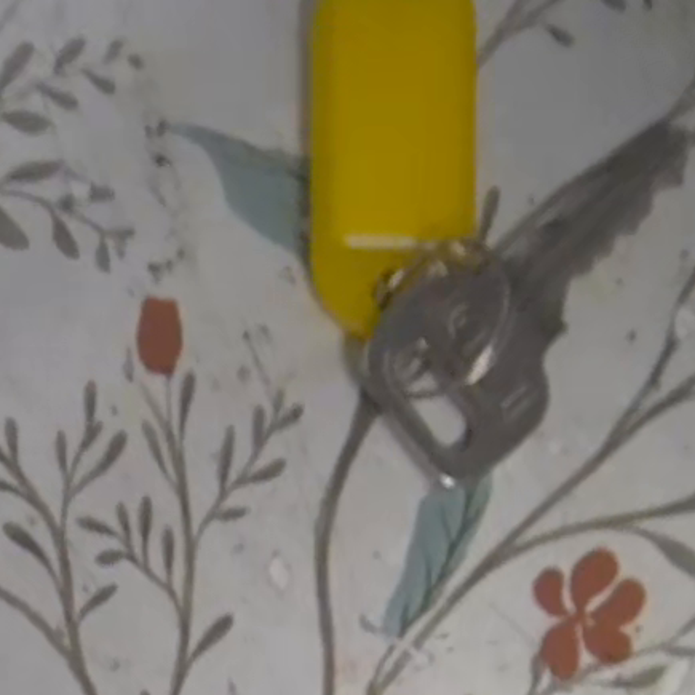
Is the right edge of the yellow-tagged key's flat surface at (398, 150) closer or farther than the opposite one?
Farther.
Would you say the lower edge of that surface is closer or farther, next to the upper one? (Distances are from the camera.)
Closer.
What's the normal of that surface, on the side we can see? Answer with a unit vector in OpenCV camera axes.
(0.31, -0.38, -0.87)
